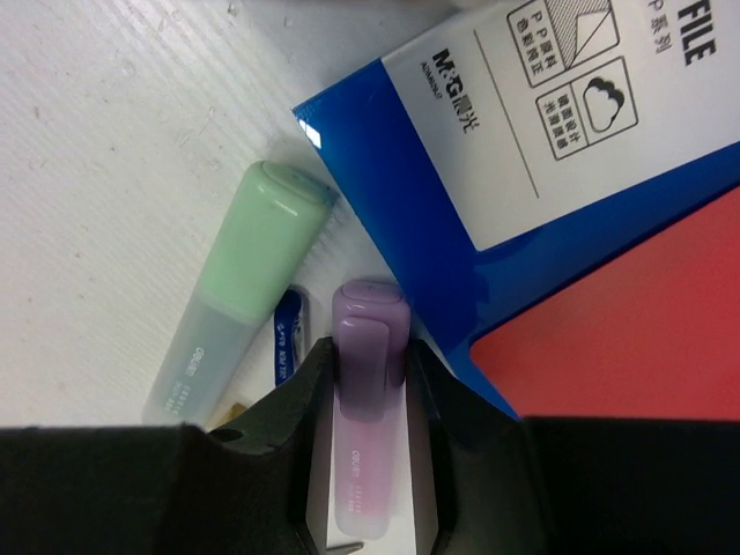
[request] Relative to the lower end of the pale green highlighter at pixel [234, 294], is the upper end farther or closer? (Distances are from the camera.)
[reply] Closer
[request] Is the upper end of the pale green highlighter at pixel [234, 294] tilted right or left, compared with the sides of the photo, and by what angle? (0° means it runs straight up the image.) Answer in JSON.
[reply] {"direction": "right", "degrees": 26}
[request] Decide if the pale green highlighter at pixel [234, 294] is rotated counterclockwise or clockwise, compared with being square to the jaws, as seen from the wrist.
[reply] Clockwise
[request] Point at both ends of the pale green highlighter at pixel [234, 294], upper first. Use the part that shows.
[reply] [296, 170] and [167, 430]
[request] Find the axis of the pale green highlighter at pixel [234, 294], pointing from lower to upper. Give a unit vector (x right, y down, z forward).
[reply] (0.50, -0.71, -0.50)
